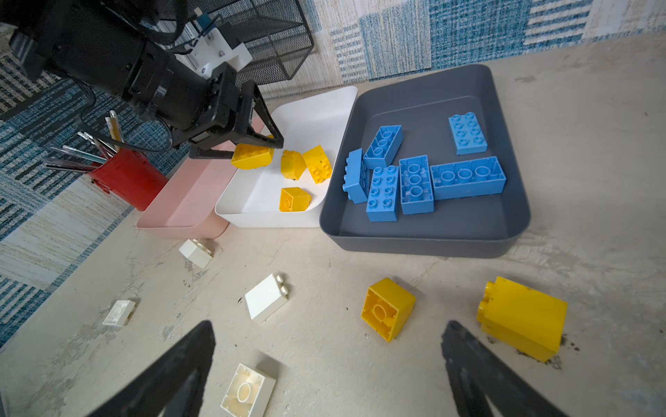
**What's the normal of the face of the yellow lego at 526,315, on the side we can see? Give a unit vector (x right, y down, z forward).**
(-0.36, -0.60, -0.71)

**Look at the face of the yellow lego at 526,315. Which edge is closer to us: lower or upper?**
the lower edge

